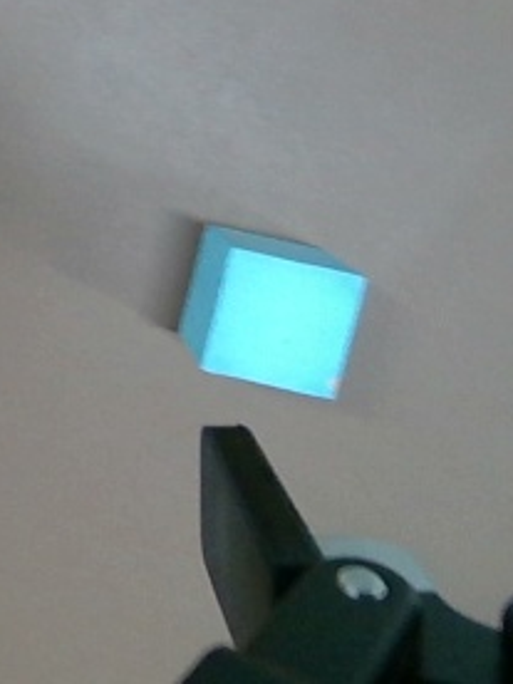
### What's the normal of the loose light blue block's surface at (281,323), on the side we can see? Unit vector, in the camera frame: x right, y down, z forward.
(0.24, 0.26, -0.93)

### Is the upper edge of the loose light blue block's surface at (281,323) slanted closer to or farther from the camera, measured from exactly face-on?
closer

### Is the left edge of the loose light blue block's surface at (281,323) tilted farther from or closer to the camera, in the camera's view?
closer

